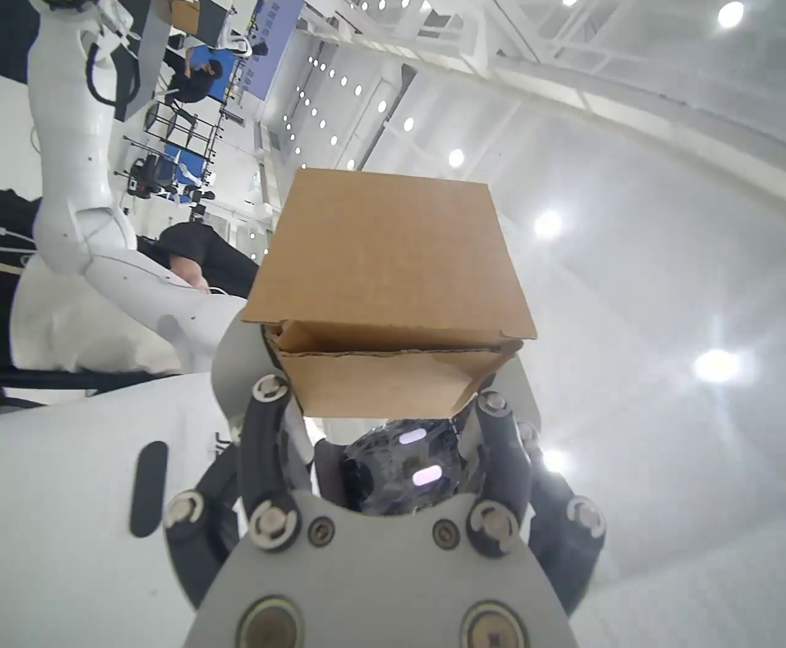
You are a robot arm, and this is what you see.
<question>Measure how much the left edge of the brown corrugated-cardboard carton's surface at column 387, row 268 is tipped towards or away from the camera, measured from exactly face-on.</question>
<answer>7 degrees towards the camera</answer>
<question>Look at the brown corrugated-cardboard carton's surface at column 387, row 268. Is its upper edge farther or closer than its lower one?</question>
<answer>Farther</answer>
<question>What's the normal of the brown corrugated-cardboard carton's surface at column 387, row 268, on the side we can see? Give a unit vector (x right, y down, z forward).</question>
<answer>x=0.10, y=-0.55, z=-0.83</answer>
